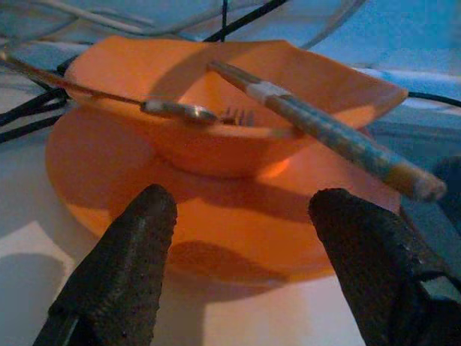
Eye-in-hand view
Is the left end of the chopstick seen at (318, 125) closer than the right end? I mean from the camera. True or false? false
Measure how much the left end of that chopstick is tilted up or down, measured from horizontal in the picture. up by 31°
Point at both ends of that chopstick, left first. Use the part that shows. (211, 61) and (439, 199)
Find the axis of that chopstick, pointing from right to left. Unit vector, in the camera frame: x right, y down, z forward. (-0.28, -0.45, 0.85)
